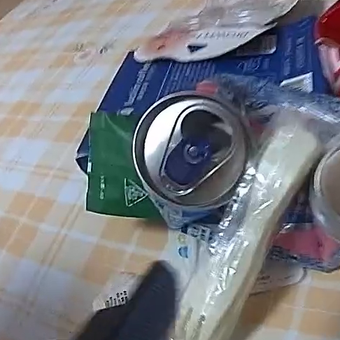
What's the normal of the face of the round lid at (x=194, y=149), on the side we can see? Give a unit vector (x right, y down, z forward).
[-0.12, 0.02, -0.99]

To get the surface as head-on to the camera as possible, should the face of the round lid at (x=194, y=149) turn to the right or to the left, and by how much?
Turn it right by 4 degrees.

